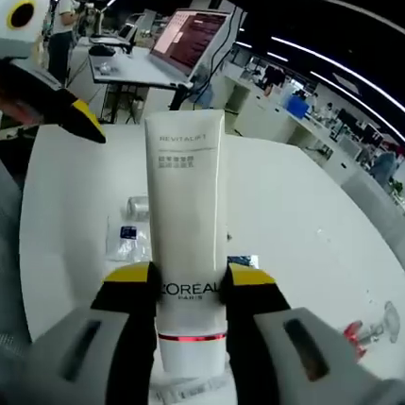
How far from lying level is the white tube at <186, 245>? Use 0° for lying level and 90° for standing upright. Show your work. Ends: upper <184, 110>; lower <190, 377>
Axis, lower to upper (right, down, forward): x=-0.03, y=-1.00, z=0.06
Up: x=0.38, y=-0.67, z=-0.64
Result: 38 degrees
